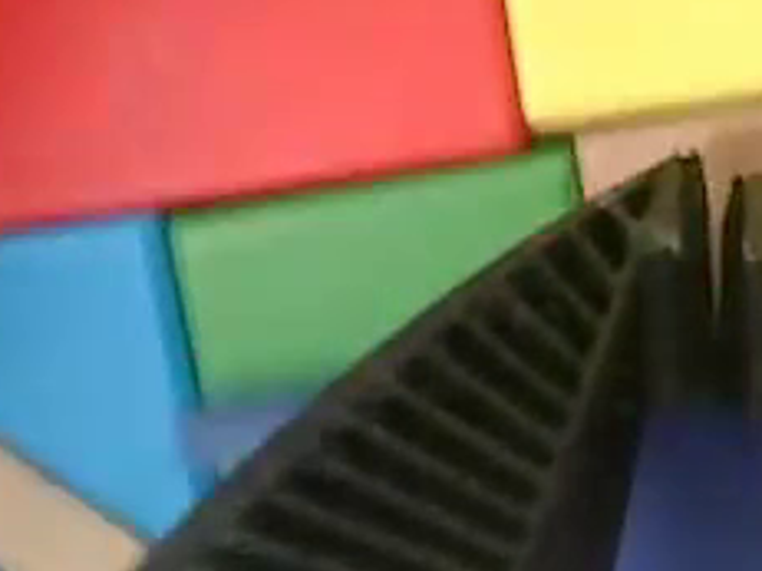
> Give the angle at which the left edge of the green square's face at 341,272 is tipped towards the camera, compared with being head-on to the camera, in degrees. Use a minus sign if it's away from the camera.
-18
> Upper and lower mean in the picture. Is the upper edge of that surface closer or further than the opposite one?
Closer.
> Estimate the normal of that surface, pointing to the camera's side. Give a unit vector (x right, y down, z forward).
[-0.27, 0.28, -0.92]
